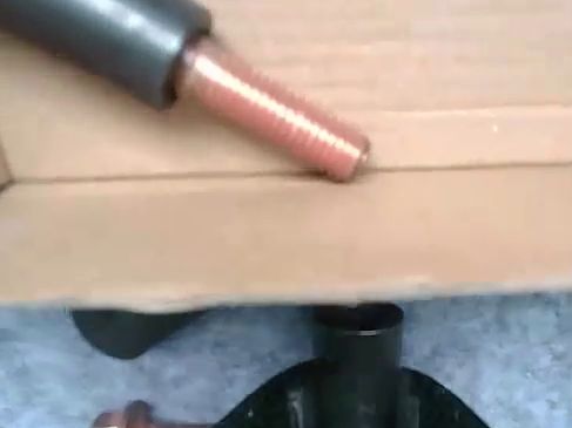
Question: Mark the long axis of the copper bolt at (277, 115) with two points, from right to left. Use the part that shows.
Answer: (363, 165) and (181, 59)

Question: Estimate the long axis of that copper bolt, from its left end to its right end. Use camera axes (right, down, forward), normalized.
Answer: (0.88, 0.45, 0.15)

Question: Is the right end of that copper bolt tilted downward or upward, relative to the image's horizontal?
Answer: down

